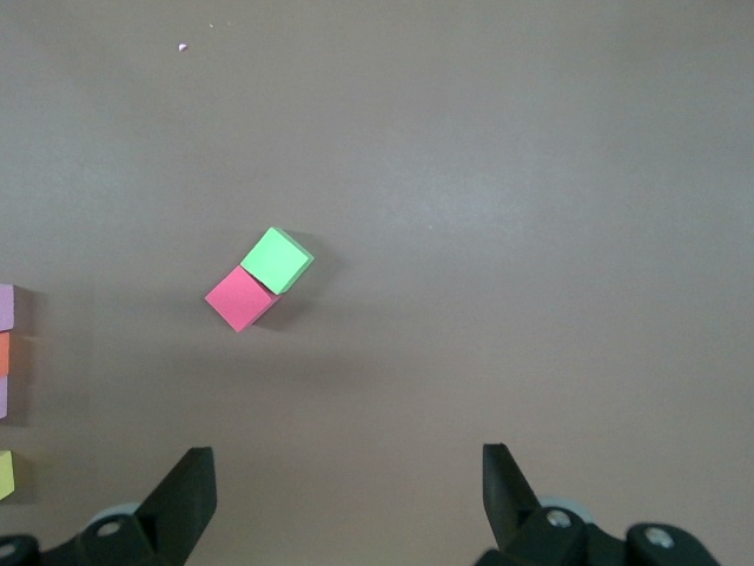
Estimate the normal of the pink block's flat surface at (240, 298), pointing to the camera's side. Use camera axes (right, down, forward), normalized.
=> x=-0.02, y=0.10, z=-0.99
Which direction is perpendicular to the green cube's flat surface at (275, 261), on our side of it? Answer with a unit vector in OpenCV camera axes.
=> x=-0.01, y=0.10, z=-0.99
